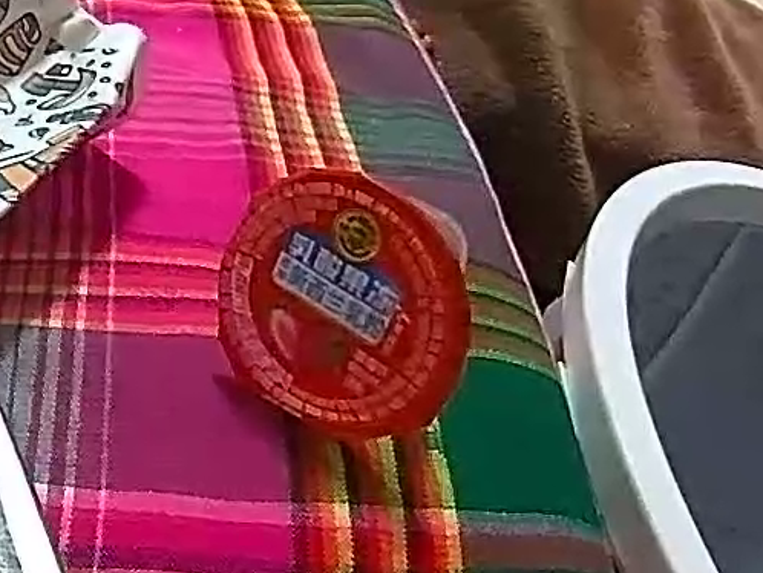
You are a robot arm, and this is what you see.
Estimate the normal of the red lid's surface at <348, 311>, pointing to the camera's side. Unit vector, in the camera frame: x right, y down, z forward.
x=-0.34, y=0.21, z=-0.92
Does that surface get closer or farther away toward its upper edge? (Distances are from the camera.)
closer
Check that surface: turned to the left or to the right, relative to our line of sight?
left
